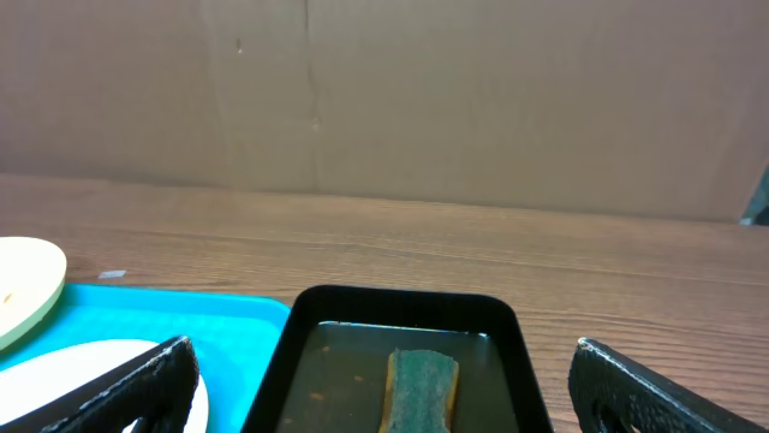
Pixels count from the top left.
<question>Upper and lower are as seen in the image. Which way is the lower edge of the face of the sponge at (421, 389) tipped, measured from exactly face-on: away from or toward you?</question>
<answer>toward</answer>
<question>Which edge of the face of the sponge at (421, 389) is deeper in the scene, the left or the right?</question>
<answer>right</answer>
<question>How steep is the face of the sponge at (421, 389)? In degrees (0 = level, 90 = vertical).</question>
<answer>4°</answer>
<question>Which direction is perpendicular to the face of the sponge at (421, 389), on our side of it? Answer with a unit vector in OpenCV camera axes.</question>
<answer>x=0.09, y=-0.88, z=-0.47</answer>
